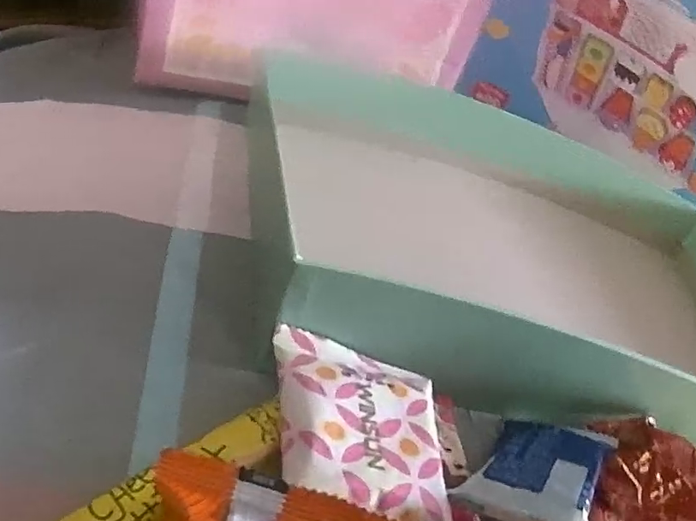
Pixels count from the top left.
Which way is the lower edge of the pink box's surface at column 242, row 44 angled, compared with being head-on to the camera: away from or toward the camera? Away
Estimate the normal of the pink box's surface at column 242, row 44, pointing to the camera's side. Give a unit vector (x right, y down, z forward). (0.21, 0.53, -0.82)
